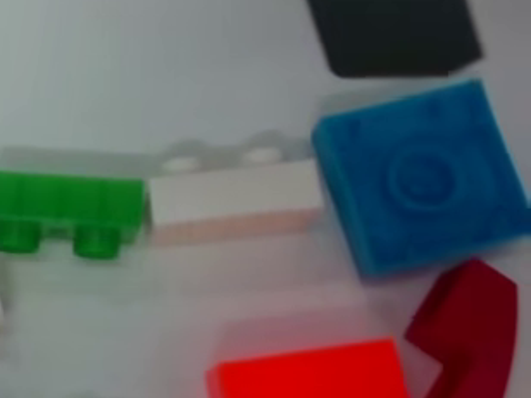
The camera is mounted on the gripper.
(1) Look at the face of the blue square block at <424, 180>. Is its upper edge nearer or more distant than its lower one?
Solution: More distant.
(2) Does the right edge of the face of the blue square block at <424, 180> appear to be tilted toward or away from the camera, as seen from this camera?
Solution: Away.
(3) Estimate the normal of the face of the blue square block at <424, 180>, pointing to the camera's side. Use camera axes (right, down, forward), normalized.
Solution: x=0.18, y=-0.25, z=-0.95
